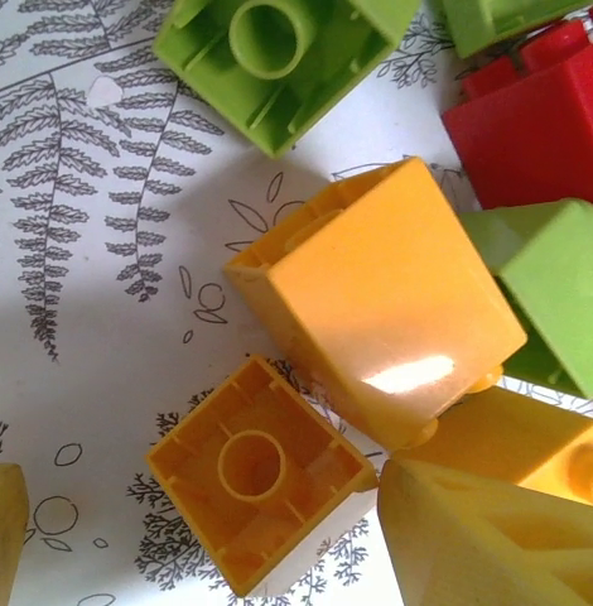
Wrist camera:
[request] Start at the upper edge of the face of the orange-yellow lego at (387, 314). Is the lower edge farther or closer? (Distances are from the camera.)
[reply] farther
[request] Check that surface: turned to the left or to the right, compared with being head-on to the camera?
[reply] right
